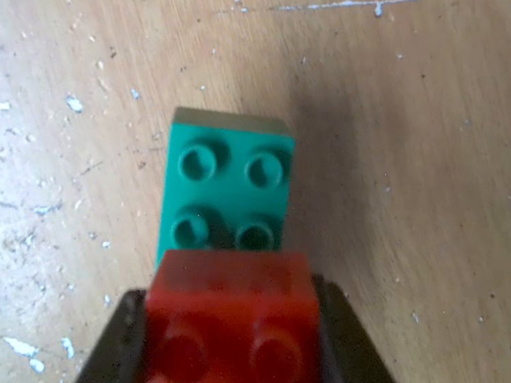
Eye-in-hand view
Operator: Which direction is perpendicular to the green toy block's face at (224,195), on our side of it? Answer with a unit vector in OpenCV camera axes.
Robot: x=0.10, y=0.26, z=-0.96
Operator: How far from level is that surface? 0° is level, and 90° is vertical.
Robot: 5 deg
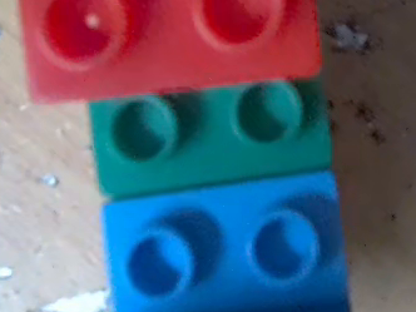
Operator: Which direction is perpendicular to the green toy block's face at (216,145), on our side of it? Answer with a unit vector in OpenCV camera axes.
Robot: x=-0.10, y=0.19, z=-0.98
